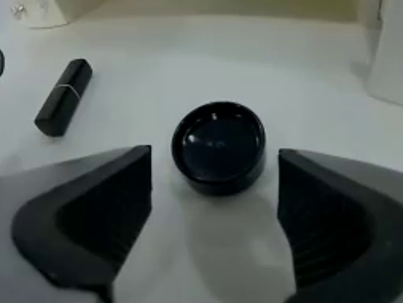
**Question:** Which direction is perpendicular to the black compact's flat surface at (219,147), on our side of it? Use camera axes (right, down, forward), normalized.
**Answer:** [-0.26, -0.42, -0.87]

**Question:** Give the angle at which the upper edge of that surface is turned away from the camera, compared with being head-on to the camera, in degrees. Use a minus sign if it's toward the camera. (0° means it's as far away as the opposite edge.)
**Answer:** 26

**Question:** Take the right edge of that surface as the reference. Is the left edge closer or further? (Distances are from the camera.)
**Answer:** Further

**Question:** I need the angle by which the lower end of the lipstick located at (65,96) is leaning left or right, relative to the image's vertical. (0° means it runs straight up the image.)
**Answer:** Left by 28°

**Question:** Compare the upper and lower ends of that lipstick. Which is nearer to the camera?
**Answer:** Lower

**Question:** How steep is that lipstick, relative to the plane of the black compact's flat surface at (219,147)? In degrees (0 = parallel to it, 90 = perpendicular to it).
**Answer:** 4°

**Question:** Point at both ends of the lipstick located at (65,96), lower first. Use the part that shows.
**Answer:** (46,135) and (86,60)

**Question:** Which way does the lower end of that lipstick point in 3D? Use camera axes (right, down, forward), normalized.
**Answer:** [0.01, 0.87, -0.49]

